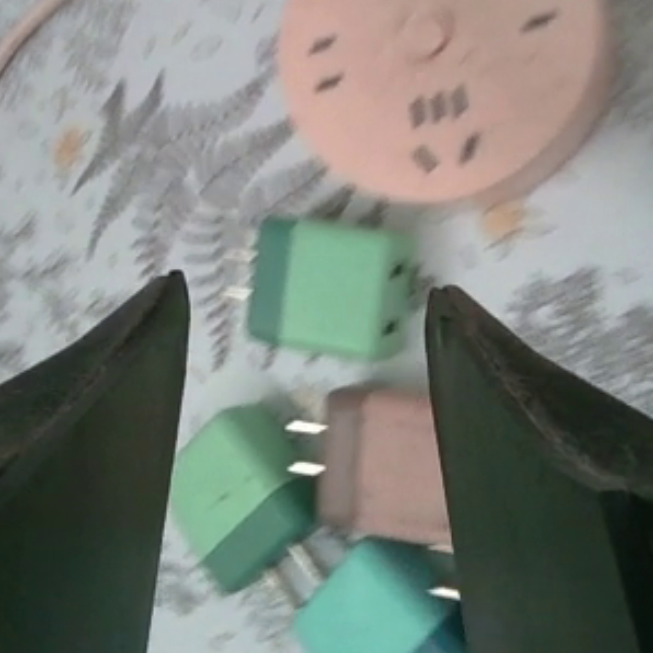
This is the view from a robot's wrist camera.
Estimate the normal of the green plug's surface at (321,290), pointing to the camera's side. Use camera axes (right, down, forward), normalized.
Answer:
(-0.40, 0.02, -0.92)
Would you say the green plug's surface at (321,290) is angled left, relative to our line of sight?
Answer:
yes
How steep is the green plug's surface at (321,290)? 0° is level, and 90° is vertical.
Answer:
2°
